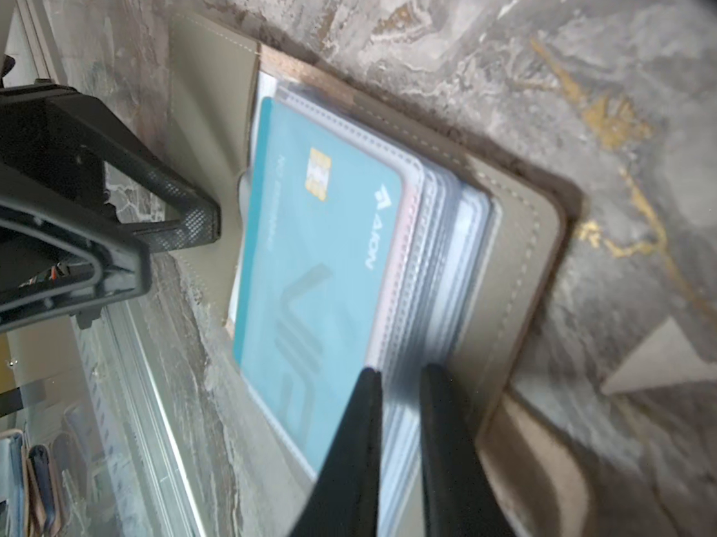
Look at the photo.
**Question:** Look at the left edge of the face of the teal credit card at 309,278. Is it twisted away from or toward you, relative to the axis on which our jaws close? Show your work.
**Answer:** Normal (right, down, forward): [-0.72, 0.26, -0.64]
Line between the fingertips: [1.00, 0.01, -0.09]
Result: Away from me.

